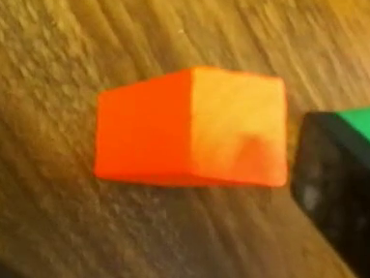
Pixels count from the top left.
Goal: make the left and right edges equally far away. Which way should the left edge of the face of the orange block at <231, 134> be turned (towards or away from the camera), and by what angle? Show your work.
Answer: Normal (right, down, forward): [0.52, -0.07, -0.85]
Result: turn it away from the camera by 35 deg
